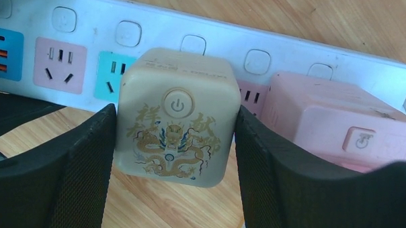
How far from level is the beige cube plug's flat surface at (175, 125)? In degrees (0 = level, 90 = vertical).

5°

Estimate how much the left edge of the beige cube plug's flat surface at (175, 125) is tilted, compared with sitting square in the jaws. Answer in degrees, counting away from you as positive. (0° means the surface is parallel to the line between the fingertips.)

1

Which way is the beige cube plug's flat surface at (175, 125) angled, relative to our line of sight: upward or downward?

Down

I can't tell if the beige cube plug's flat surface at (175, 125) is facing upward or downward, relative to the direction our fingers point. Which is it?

Up

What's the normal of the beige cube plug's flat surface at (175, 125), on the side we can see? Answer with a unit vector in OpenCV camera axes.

x=0.02, y=0.34, z=-0.94

